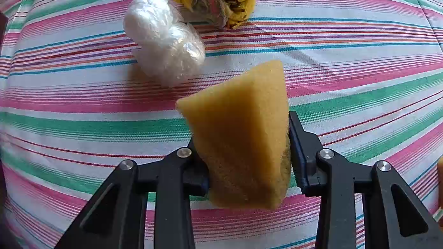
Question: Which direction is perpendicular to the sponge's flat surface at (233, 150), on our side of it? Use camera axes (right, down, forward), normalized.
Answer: (-0.24, 0.44, -0.87)

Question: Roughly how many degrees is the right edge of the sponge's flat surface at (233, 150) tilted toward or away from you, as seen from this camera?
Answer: 13° toward.

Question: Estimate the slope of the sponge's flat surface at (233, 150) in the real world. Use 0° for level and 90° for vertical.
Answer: 35°.

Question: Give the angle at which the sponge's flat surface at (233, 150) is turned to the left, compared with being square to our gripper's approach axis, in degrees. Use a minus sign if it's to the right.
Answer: 5

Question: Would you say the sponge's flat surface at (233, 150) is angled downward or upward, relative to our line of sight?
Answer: Down.

